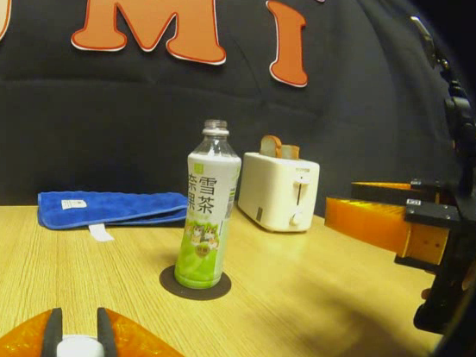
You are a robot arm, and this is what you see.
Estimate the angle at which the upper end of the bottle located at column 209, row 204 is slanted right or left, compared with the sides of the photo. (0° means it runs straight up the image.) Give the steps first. Ends: upper column 214, row 120; lower column 194, row 288
Result: 7 deg right.
